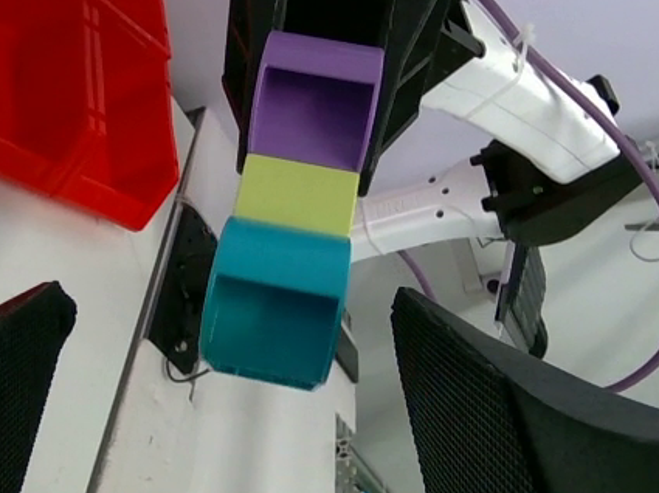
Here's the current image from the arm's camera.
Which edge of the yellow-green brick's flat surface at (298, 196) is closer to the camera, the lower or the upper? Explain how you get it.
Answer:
Normal (right, down, forward): x=0.13, y=-0.27, z=-0.95
Result: the lower edge
